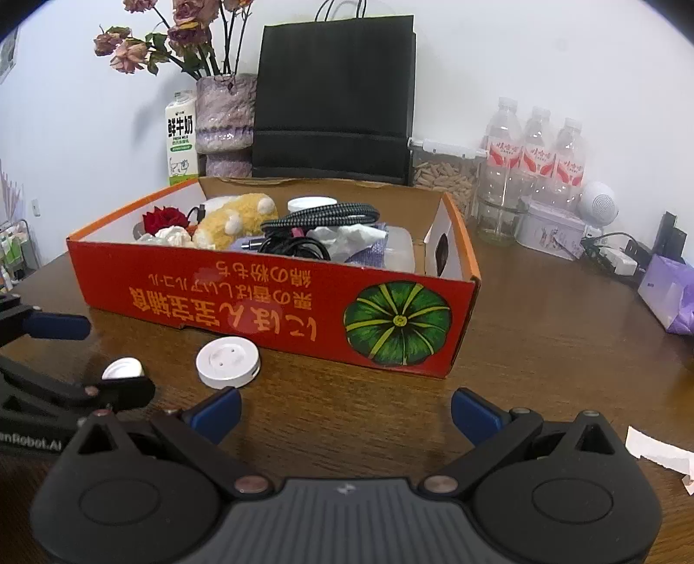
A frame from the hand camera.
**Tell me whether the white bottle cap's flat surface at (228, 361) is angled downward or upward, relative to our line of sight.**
upward

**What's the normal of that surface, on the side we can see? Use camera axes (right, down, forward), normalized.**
[0.04, -0.85, -0.53]

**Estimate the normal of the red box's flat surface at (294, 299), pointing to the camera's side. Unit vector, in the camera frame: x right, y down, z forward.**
[-0.20, 0.49, -0.85]

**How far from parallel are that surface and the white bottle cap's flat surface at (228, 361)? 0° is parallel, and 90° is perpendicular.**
89 degrees

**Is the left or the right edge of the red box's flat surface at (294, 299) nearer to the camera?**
the right edge

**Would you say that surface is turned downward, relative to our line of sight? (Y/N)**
Y

